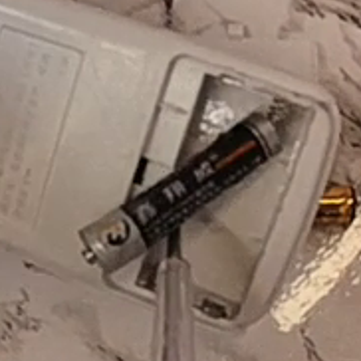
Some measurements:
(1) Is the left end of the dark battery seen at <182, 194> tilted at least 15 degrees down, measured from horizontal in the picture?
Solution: yes
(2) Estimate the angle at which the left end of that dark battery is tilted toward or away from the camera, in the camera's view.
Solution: 3 degrees toward the camera
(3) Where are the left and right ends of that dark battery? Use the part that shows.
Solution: <87, 261> and <275, 125>
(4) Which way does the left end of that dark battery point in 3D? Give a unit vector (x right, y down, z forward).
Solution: [-0.81, 0.58, -0.05]
